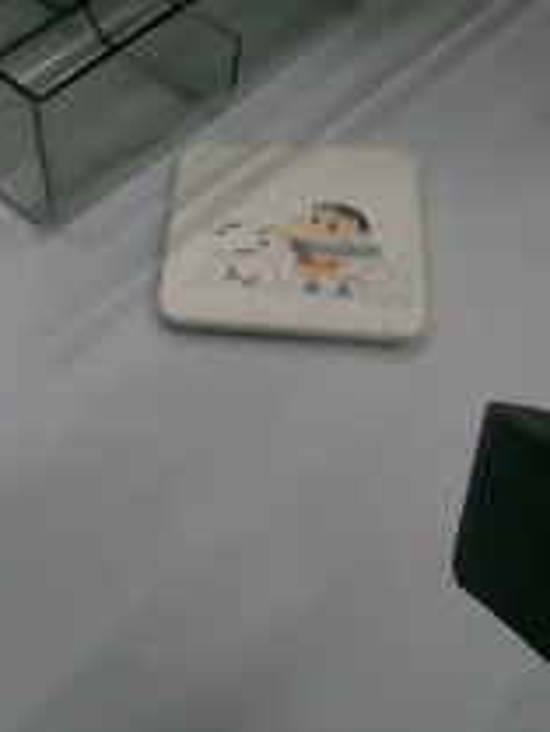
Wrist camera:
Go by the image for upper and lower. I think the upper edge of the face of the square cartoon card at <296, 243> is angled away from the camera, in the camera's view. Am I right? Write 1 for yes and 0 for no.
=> 1
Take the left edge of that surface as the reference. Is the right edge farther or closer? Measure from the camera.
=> farther
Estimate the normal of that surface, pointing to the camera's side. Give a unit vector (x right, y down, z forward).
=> x=0.12, y=-0.57, z=-0.82
